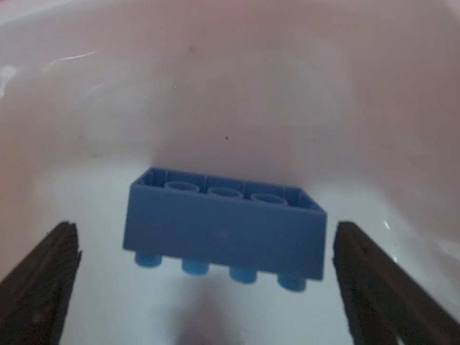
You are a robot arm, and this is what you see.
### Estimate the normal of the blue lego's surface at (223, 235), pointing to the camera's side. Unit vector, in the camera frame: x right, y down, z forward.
[0.02, 0.19, -0.98]

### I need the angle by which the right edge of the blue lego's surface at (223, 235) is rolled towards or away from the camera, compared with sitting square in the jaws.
Towards by 4°

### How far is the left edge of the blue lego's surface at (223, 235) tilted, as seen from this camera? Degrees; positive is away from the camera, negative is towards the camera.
0

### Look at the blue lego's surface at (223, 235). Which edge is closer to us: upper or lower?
Upper

